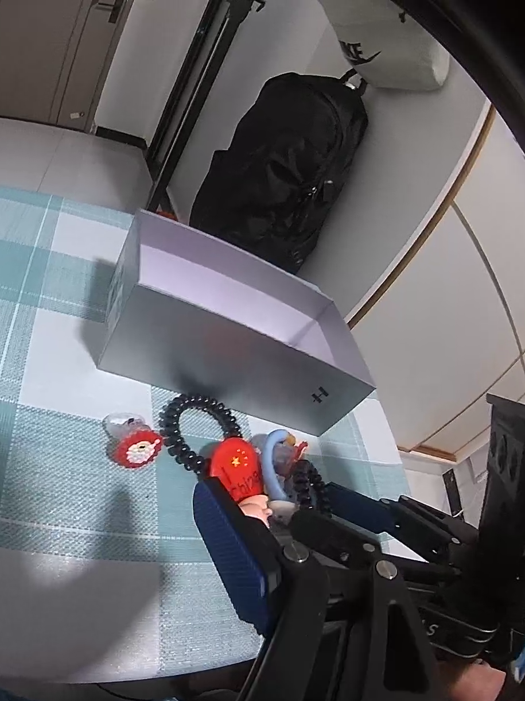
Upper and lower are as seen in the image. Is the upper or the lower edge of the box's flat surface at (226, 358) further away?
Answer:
the lower edge
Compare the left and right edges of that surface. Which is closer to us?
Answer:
the left edge
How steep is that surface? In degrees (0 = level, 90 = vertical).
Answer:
89 degrees
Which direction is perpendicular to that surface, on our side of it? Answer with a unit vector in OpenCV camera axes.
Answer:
(0.20, 0.69, -0.69)
